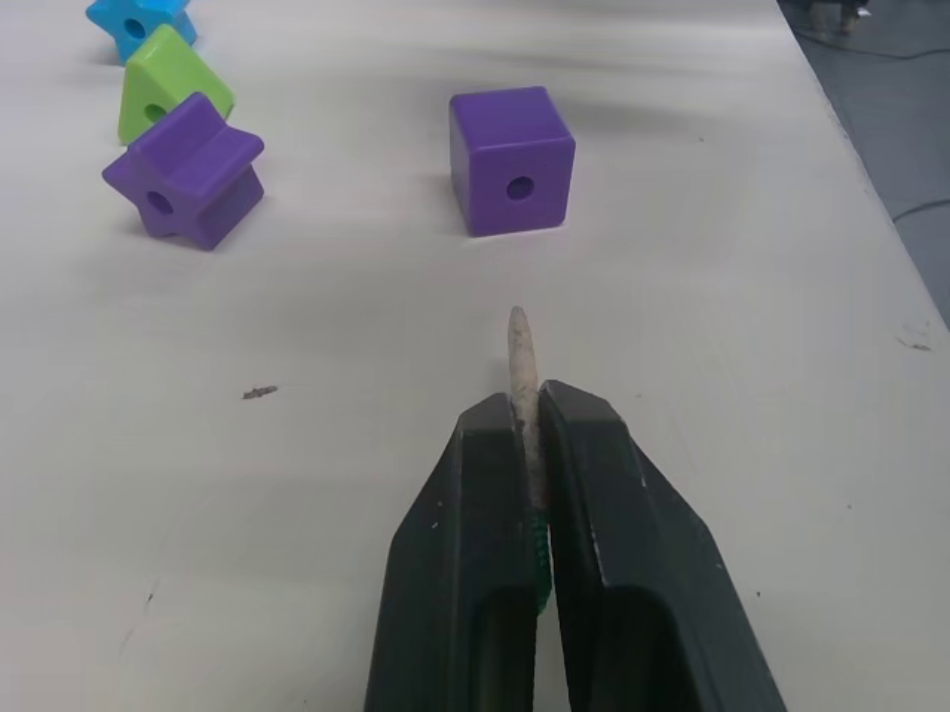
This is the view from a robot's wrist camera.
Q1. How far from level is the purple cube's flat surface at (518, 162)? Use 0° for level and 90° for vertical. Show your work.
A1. Normal (right, down, forward): x=0.18, y=0.72, z=-0.67
Up: x=0.00, y=-0.64, z=-0.77
Result: 87 degrees

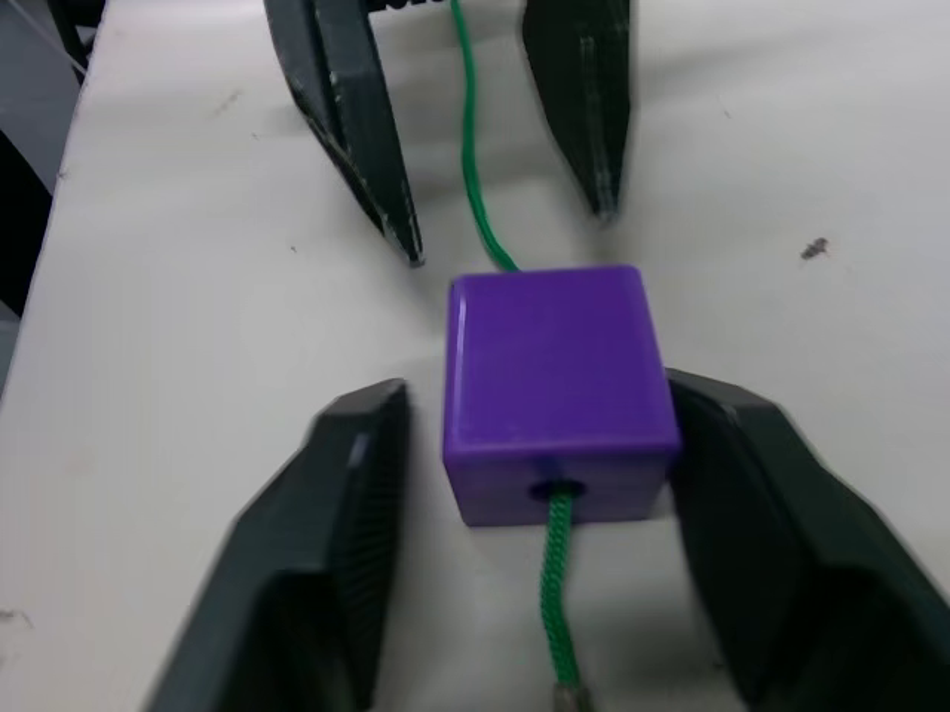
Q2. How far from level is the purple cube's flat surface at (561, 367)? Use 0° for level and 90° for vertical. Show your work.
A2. Normal (right, down, forward): x=-0.09, y=-0.55, z=-0.83
Up: x=-0.09, y=-0.55, z=-0.83
Result: 0 degrees

